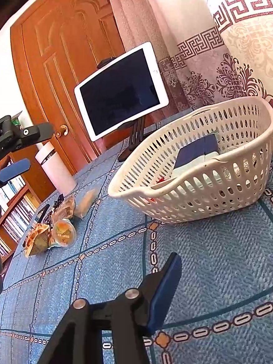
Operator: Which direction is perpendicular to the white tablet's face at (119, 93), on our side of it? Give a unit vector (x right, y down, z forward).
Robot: [-0.39, 0.45, -0.81]
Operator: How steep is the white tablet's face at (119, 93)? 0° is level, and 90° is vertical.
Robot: 80°.
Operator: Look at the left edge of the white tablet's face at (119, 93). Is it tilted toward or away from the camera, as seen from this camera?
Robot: Away.
